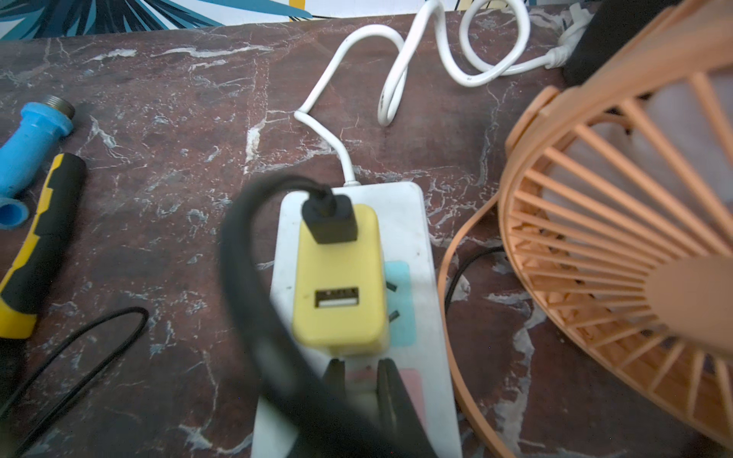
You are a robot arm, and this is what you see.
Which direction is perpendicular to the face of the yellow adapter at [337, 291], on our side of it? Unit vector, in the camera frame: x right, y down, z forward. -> (-0.08, -0.41, -0.91)
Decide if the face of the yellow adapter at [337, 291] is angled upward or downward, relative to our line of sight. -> Upward
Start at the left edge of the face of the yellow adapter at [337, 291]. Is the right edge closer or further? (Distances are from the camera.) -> Closer
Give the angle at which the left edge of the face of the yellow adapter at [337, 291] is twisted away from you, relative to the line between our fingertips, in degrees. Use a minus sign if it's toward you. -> 5
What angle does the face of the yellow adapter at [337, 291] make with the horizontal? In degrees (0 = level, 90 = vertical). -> 2°
